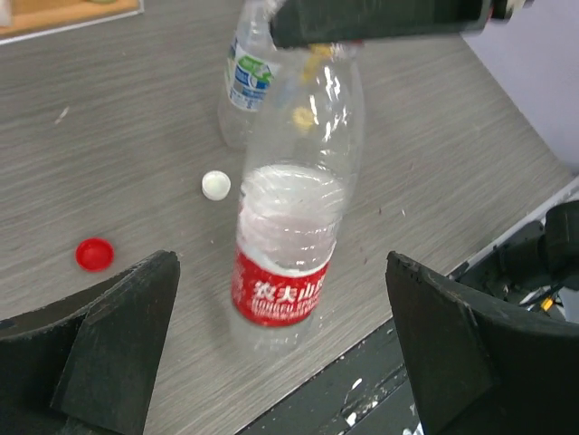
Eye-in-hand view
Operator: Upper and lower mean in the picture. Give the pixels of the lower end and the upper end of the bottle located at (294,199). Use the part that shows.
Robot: (262,352) and (327,40)
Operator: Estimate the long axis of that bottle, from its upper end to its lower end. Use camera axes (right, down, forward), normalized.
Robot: (-0.18, 0.87, 0.46)
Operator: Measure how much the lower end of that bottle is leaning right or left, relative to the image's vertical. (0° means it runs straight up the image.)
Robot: 12° left.
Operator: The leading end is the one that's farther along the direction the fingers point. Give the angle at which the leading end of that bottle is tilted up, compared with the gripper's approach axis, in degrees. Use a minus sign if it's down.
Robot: 68
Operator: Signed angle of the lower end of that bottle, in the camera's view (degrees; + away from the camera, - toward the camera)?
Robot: 29
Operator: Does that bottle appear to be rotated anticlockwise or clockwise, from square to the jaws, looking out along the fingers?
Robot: Clockwise.
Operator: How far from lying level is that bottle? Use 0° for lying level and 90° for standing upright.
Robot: 51°.
